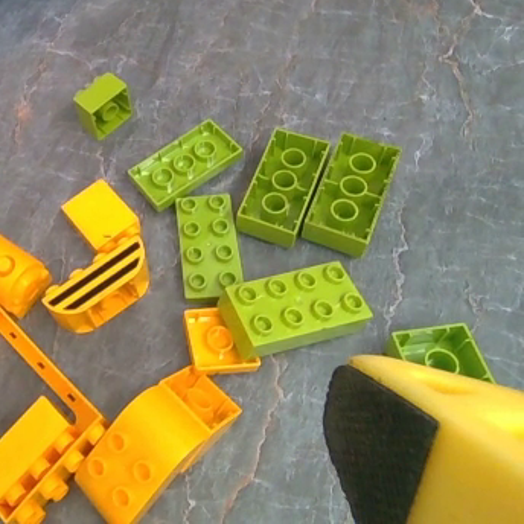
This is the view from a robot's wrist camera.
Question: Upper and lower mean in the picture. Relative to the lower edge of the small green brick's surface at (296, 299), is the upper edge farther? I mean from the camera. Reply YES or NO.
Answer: YES

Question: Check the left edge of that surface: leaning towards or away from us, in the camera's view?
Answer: towards

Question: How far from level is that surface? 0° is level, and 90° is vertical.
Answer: 13°

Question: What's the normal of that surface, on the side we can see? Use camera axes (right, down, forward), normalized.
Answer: x=0.27, y=-0.49, z=-0.83

